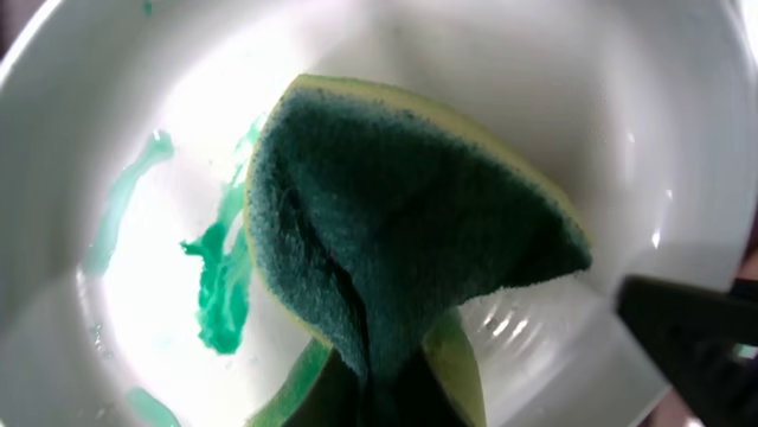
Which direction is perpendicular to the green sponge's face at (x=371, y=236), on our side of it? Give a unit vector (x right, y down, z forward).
(0.04, 0.02, -1.00)
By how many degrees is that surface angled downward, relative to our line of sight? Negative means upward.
5
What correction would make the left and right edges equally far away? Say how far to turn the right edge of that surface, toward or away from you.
Turn it 1° toward me.
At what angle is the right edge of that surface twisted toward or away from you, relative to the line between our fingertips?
3° away from me.
